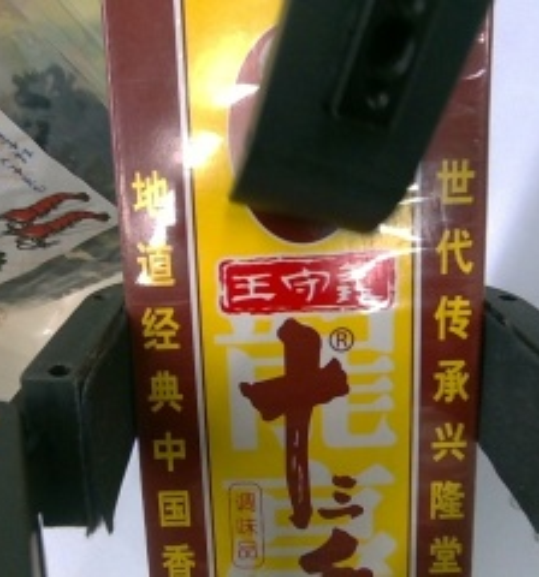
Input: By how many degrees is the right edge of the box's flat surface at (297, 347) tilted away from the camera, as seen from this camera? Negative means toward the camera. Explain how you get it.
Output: Normal (right, down, forward): (0.02, 0.17, -0.99)
Result: 4
